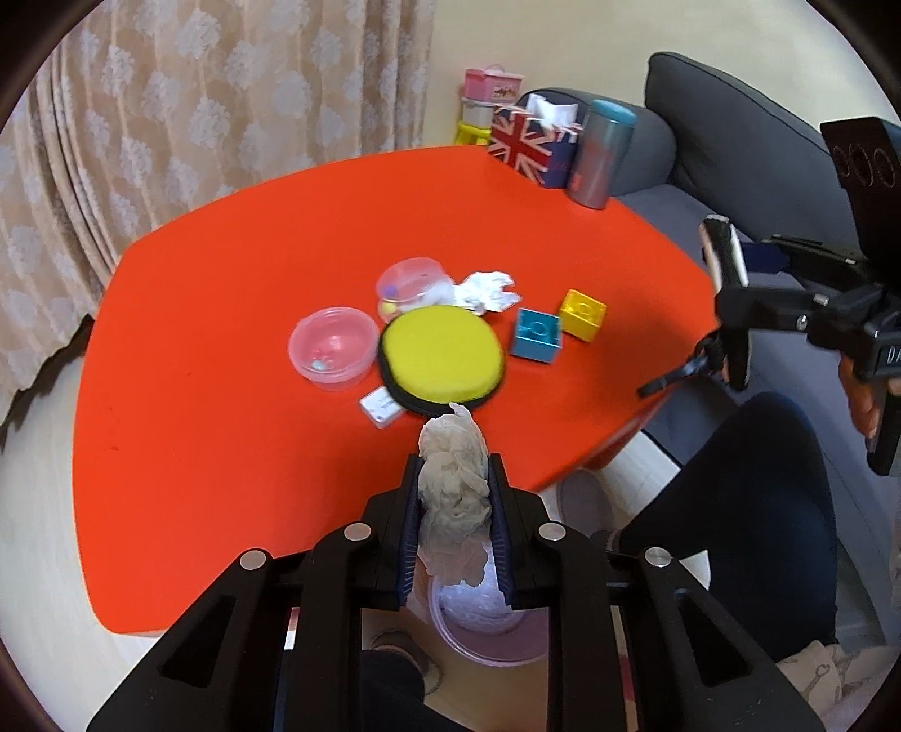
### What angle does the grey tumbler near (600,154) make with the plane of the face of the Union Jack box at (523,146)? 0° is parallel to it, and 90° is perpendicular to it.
3 degrees

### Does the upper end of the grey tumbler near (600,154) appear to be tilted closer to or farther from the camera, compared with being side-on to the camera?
Closer to the camera

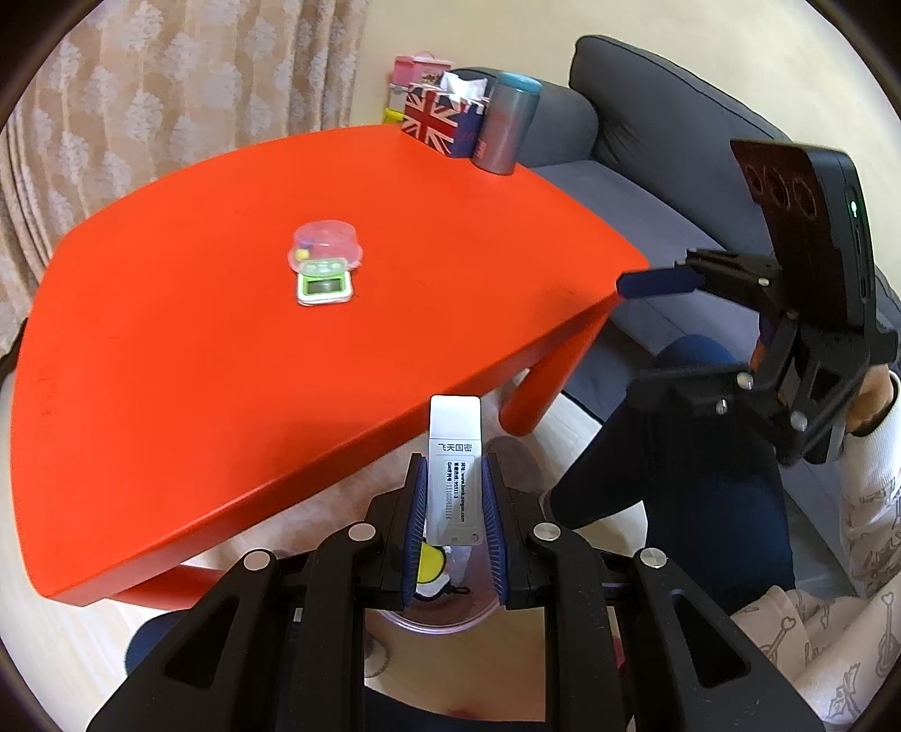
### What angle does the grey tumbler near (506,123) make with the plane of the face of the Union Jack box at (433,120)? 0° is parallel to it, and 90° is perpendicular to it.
2 degrees

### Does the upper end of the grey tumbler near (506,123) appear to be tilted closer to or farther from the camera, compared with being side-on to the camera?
Closer to the camera

